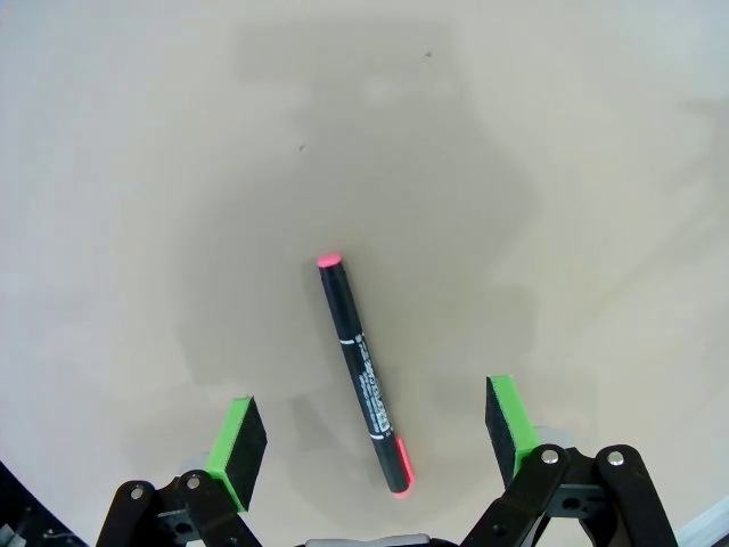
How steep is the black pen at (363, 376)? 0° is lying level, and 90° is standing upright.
0 degrees
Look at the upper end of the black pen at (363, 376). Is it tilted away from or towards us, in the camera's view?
Towards us
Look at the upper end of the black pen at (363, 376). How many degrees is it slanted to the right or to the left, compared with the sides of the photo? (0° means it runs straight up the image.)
19 degrees to the left
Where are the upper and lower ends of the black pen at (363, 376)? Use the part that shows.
(324, 255) and (405, 496)
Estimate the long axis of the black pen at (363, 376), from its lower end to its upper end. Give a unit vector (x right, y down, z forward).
(-0.26, -0.90, -0.34)
